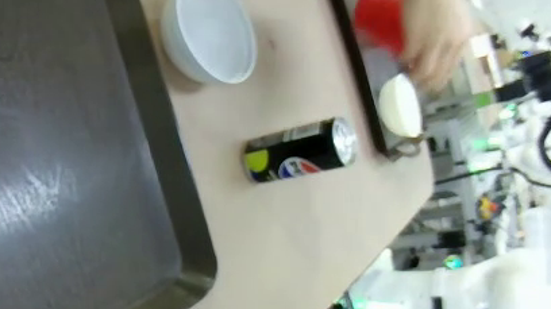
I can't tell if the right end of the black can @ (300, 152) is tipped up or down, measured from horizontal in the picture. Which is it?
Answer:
up
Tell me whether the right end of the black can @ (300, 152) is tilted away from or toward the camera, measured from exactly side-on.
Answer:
toward the camera
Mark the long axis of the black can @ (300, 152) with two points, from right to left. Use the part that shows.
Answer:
(357, 140) and (244, 165)
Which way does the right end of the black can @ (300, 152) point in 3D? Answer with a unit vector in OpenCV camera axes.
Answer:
[0.82, -0.19, -0.55]
